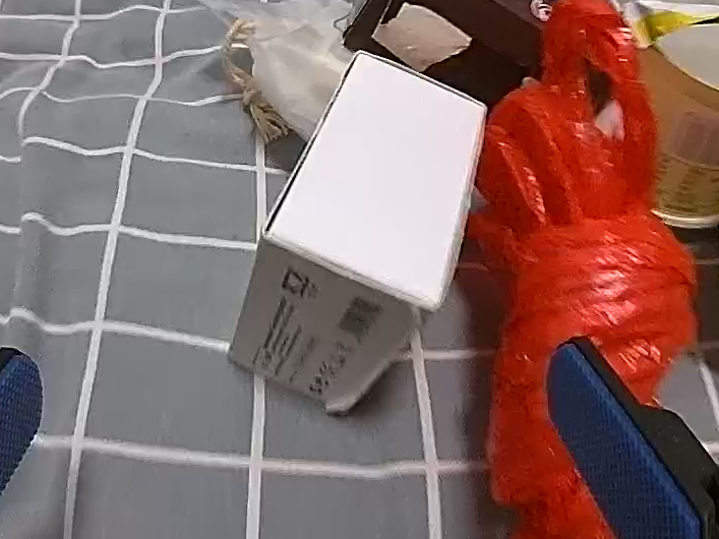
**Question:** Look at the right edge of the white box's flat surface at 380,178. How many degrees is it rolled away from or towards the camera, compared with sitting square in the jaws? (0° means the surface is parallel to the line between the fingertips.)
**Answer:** 10 deg away.

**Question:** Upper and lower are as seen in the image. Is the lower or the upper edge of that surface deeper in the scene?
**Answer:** Upper.

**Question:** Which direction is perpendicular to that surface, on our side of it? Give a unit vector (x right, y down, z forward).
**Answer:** x=0.27, y=-0.49, z=-0.83

